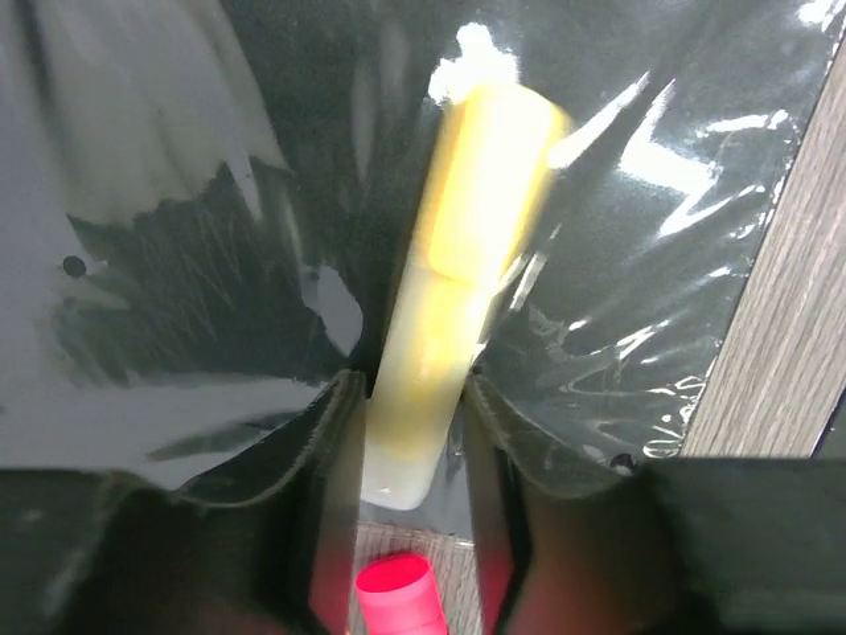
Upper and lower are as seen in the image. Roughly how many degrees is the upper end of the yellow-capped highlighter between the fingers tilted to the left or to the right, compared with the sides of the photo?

19 degrees right

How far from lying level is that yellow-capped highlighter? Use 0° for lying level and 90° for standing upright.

1 degree

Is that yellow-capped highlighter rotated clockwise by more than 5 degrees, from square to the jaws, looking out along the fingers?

yes

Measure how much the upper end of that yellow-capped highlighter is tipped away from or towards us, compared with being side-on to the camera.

16 degrees towards

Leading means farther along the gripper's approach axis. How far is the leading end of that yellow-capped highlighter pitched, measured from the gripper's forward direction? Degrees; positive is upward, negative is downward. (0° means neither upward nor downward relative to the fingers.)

58

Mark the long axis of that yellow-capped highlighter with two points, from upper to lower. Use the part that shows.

518,85 and 376,504

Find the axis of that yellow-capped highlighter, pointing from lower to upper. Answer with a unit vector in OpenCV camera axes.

[0.30, -0.91, -0.28]

